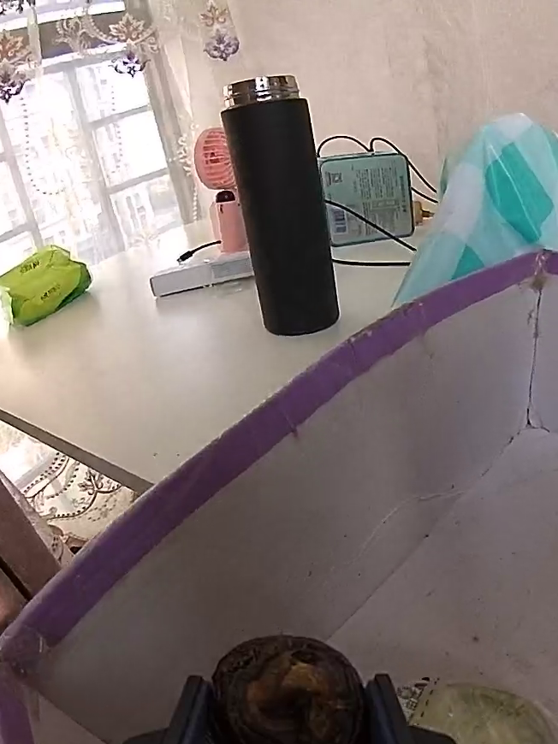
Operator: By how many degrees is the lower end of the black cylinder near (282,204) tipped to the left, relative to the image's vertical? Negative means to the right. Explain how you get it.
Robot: Ends: lower (303,334); upper (260,78)
Result: -10
